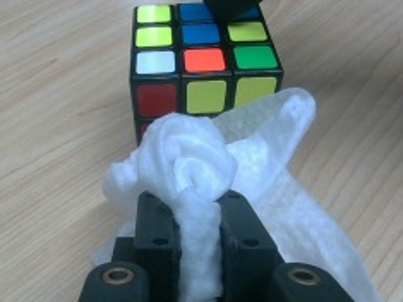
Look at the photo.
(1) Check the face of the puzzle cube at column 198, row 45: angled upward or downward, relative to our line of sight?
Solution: Upward
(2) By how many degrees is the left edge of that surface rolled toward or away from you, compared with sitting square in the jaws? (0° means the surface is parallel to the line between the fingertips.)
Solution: Away from me by 5°
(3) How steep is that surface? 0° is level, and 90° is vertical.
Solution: 3°
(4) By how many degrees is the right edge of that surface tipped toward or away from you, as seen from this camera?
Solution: 0°
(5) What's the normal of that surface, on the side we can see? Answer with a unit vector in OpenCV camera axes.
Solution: [0.02, -0.67, -0.74]
